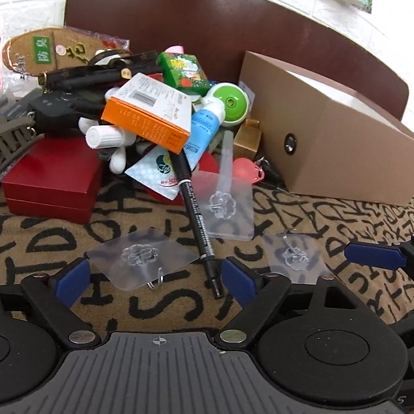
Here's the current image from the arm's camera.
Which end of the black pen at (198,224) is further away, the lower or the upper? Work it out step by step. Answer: Ends: upper (174,150); lower (219,297)
Axis, lower to upper (right, down, forward): (-0.30, -0.88, 0.38)
Result: upper
